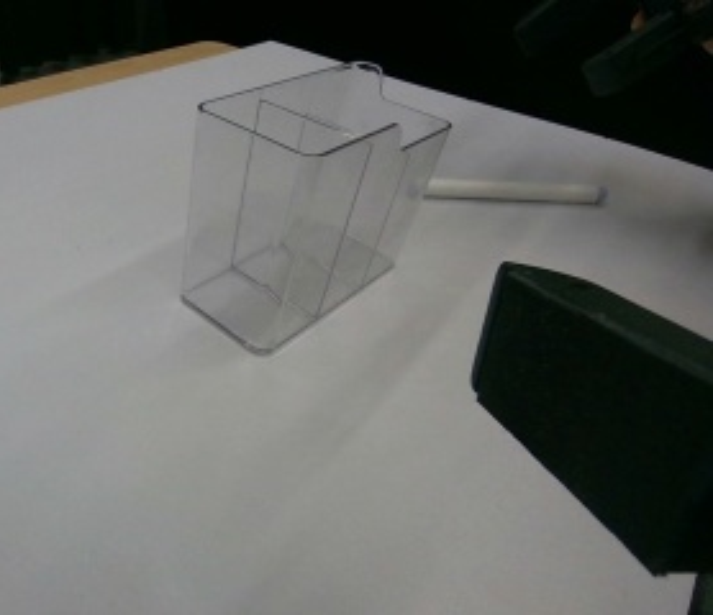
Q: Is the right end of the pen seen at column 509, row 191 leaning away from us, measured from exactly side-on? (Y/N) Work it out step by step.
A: Ends: right column 605, row 195; left column 425, row 188
Axis, left to right (right, down, forward): [0.91, 0.02, 0.40]
Result: Y
